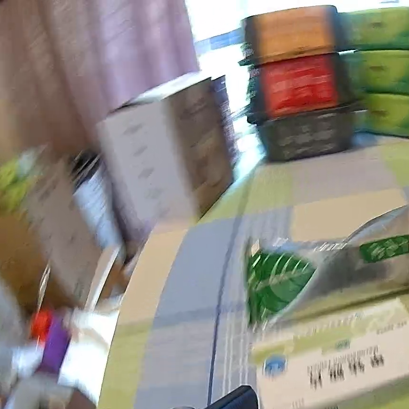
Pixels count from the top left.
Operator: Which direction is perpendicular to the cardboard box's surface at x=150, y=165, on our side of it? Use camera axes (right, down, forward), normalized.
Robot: (-0.46, 0.50, -0.73)
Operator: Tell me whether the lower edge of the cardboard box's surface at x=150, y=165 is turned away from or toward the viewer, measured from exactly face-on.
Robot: away from the viewer
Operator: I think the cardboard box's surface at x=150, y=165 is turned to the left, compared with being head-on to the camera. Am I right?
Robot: yes
